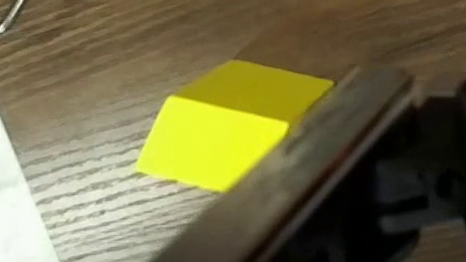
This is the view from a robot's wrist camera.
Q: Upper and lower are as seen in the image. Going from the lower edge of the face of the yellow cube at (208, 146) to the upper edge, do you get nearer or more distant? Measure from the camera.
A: nearer
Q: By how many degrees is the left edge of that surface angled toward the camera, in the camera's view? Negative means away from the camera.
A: -34
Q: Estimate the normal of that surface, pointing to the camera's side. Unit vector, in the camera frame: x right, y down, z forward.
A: (-0.52, 0.23, -0.82)
